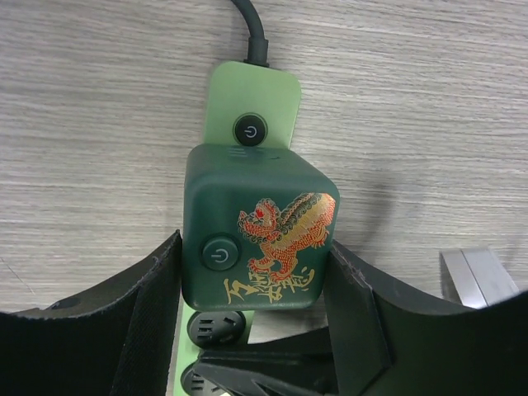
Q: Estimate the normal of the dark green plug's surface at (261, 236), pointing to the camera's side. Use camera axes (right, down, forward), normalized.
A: (0.12, 0.27, -0.95)
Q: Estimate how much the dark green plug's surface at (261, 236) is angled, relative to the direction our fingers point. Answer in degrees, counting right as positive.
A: 7
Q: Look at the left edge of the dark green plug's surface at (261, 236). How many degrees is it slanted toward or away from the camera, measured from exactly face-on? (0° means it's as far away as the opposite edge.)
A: 7° toward
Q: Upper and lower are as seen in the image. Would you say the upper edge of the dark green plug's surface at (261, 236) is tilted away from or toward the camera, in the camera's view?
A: Toward
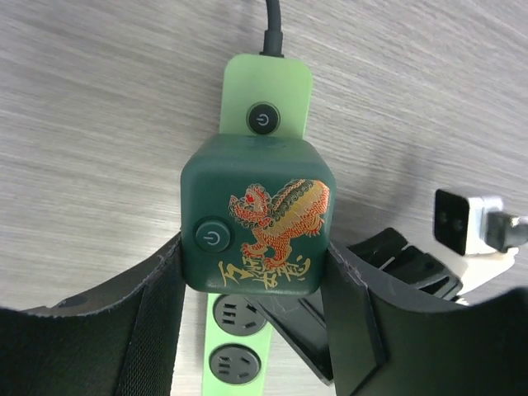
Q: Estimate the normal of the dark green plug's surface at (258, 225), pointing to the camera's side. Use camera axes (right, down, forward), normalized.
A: (0.01, 0.24, -0.97)
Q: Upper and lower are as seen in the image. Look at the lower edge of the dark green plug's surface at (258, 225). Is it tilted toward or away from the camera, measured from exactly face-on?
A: Away
